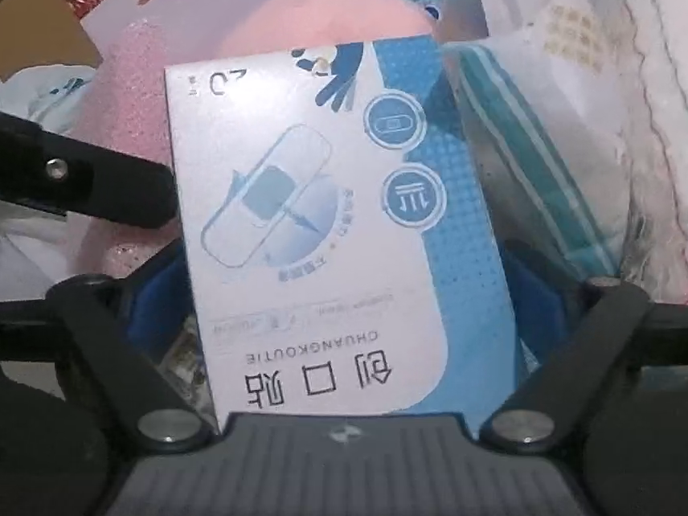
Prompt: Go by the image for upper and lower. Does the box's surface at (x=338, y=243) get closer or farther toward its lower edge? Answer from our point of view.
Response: Closer.

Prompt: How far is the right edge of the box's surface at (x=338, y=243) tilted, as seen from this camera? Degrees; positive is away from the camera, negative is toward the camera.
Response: 6

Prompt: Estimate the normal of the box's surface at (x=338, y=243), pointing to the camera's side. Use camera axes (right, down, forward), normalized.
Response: [0.12, -0.18, -0.98]

